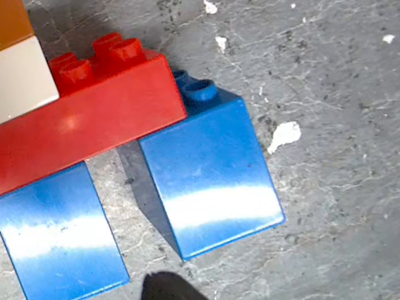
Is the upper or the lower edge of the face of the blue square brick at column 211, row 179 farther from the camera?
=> The lower edge
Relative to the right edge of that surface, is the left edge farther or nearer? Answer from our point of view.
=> Nearer
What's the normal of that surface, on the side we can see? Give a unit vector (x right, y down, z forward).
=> [0.42, 0.29, -0.86]
